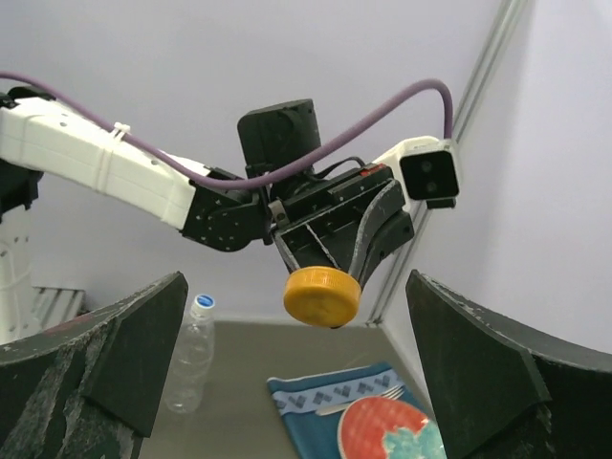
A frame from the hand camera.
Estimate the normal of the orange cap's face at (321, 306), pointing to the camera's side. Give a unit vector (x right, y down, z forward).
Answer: x=-0.13, y=0.64, z=-0.76
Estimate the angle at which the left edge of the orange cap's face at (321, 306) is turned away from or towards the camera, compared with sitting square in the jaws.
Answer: 8° away from the camera
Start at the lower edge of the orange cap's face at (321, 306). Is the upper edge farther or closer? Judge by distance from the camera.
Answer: closer
